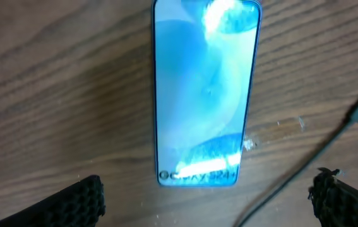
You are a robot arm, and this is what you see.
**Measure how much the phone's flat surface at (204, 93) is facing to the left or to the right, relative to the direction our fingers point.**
To the right by 5°.

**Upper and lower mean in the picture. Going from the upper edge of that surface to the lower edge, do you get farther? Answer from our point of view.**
Yes.

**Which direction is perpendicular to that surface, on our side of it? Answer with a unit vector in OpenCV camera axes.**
x=-0.03, y=0.37, z=-0.93

